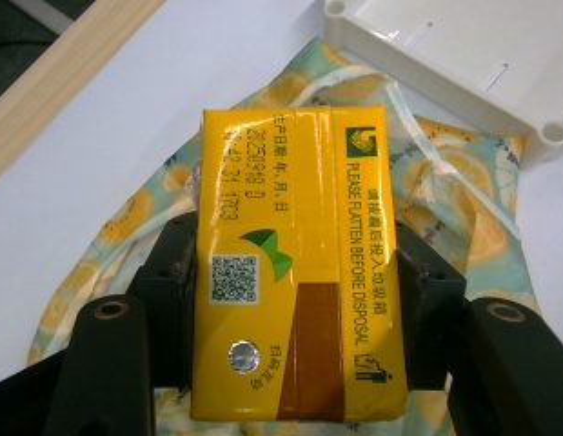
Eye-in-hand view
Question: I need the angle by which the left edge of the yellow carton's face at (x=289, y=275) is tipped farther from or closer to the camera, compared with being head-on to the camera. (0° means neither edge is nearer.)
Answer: Closer by 4 deg.

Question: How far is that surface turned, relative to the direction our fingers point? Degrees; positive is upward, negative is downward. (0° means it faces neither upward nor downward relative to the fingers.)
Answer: 32

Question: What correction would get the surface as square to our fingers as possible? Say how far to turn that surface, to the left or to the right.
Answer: Turn it right by 2 deg.

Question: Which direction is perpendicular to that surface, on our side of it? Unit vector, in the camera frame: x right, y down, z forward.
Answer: [0.04, -0.23, -0.97]

